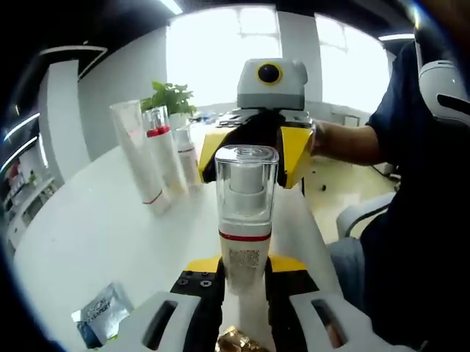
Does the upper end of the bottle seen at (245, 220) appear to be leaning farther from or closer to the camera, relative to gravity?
farther
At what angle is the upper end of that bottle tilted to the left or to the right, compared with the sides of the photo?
right by 1 degree
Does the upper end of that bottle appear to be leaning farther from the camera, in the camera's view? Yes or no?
no
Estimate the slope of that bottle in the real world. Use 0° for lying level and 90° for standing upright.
80 degrees
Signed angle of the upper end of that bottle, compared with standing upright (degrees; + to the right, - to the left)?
4
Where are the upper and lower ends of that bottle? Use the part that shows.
(246, 145) and (244, 293)
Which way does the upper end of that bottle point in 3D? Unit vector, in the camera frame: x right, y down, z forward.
[-0.02, -0.94, -0.34]
